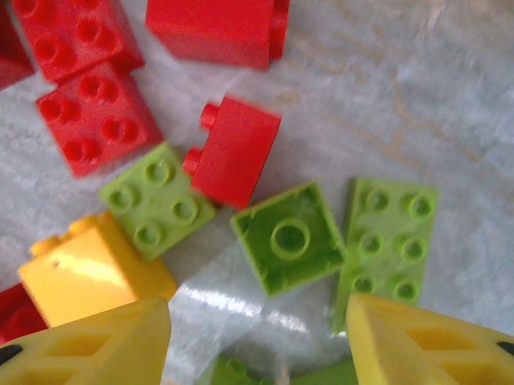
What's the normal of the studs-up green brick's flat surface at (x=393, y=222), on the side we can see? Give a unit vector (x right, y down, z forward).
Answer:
(-0.09, 0.07, -0.99)
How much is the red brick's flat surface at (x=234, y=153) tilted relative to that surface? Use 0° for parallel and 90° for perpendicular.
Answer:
2°
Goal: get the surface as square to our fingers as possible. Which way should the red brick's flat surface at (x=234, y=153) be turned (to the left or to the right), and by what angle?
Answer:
turn it right by 3°
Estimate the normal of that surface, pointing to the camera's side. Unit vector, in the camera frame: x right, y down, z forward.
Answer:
(-0.05, 0.08, -1.00)
